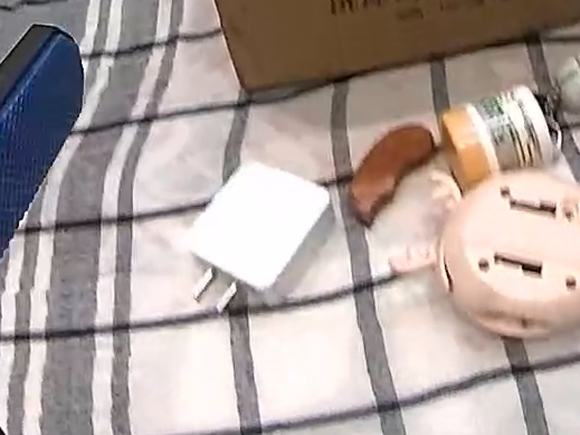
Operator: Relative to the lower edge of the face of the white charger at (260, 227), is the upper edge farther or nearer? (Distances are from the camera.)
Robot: farther
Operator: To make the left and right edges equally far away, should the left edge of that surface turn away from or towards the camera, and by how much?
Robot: turn it 13° towards the camera
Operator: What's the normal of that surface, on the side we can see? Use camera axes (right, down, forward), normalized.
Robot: (-0.17, -0.48, -0.86)
